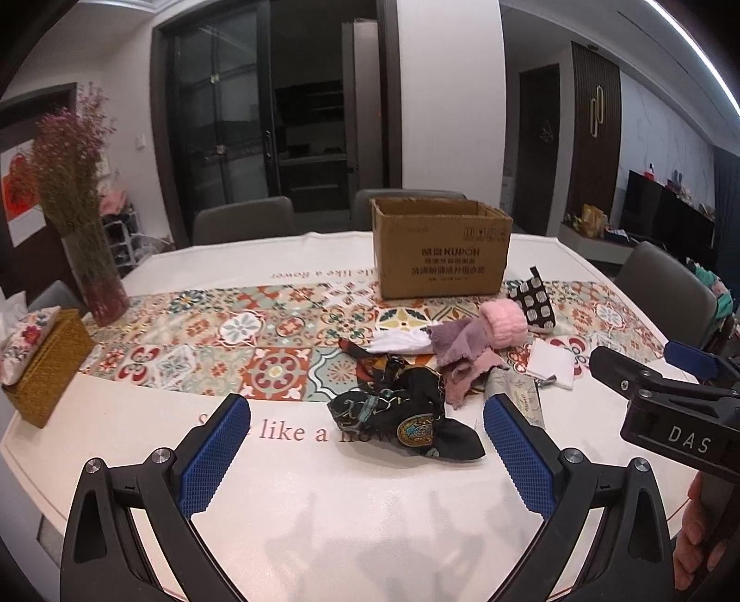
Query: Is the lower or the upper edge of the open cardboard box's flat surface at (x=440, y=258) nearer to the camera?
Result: The upper edge
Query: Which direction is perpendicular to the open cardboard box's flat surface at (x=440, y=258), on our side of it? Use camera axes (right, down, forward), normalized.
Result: x=0.06, y=0.54, z=-0.84
